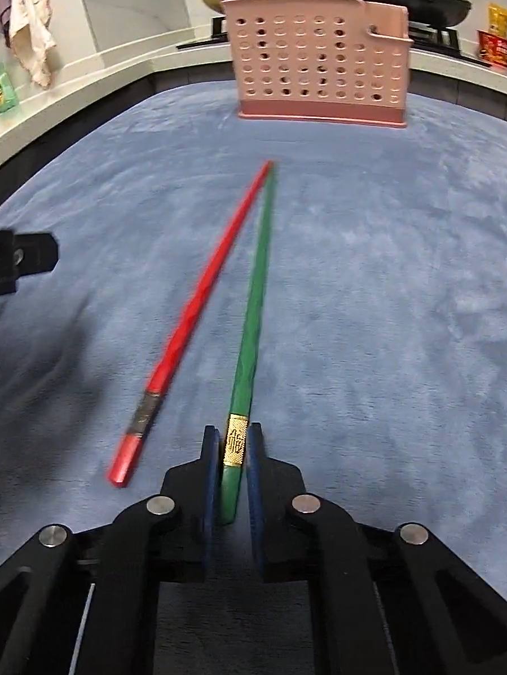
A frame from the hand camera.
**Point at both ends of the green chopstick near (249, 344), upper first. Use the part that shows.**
(273, 164) and (222, 524)

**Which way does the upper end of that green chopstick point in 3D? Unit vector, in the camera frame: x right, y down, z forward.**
(0.11, -0.80, 0.59)

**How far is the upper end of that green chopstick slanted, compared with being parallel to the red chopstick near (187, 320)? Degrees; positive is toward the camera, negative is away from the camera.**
-2

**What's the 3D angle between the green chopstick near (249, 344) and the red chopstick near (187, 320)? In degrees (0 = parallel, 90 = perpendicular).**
9°

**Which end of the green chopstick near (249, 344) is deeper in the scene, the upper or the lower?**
The upper end

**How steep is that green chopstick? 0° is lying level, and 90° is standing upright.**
1°

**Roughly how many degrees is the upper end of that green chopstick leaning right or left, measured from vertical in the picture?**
Right by 8°

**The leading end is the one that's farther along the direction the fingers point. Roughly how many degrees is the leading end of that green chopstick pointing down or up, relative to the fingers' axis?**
Up by 42°

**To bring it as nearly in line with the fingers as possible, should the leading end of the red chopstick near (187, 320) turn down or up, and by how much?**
Turn it down by 43°

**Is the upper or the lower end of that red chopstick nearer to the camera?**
The lower end

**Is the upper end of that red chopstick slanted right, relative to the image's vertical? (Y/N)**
Y

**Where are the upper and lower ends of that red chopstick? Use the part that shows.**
(269, 161) and (115, 485)

